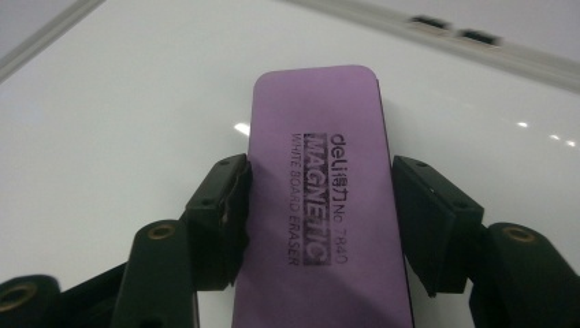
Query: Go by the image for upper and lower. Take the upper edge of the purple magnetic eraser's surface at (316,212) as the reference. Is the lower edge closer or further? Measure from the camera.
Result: closer
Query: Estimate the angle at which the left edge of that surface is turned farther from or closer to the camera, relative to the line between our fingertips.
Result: farther from the camera by 8°
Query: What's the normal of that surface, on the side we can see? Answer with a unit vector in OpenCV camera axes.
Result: x=-0.12, y=-0.39, z=-0.91
